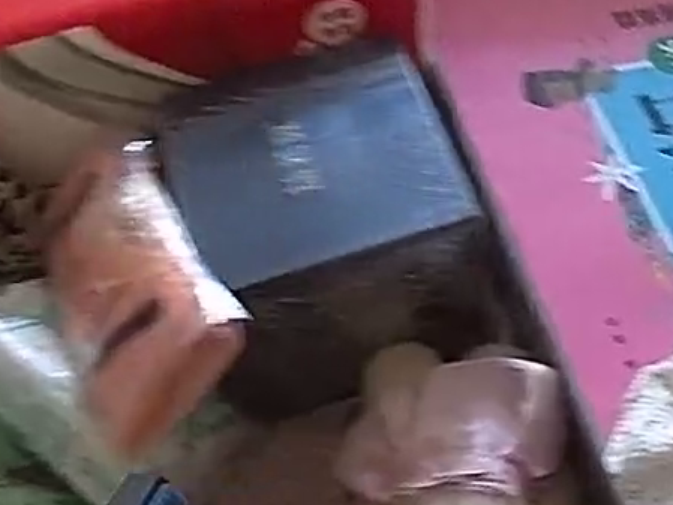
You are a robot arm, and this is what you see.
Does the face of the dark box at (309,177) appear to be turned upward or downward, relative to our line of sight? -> up
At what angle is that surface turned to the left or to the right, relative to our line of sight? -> 12° left
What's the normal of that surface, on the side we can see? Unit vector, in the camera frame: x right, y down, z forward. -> (-0.14, -0.55, -0.82)
